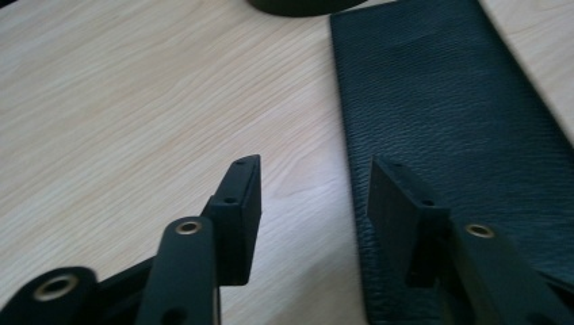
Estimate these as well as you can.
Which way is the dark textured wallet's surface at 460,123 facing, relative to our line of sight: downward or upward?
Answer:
Up.
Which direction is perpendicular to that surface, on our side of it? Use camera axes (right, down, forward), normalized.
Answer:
[-0.20, -0.48, -0.86]
